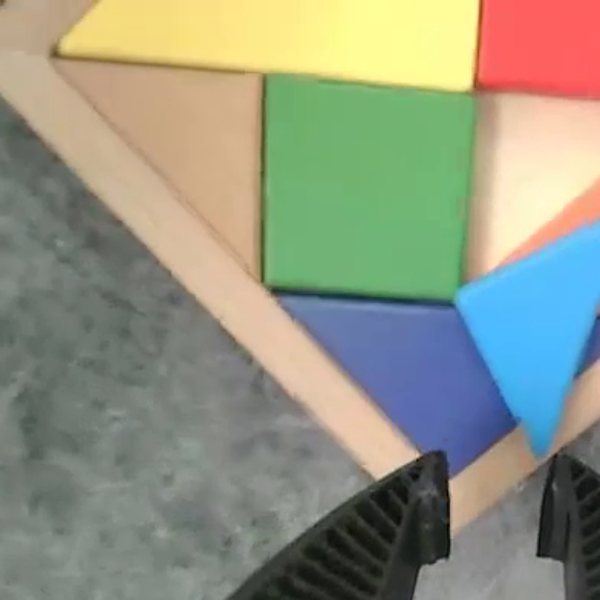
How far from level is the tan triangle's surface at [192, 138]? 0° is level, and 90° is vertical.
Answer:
1°
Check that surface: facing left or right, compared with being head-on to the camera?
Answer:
left
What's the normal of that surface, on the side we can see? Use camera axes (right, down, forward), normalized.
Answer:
x=-0.23, y=0.17, z=-0.96
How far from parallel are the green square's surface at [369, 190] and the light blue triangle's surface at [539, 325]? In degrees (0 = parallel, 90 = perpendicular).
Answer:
5°
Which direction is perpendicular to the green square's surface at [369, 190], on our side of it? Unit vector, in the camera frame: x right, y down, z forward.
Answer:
x=-0.22, y=0.17, z=-0.96
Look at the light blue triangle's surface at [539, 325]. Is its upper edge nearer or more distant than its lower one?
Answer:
nearer
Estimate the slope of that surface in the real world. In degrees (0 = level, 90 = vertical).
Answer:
4°
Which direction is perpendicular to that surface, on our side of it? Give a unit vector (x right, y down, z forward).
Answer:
x=-0.29, y=0.17, z=-0.94
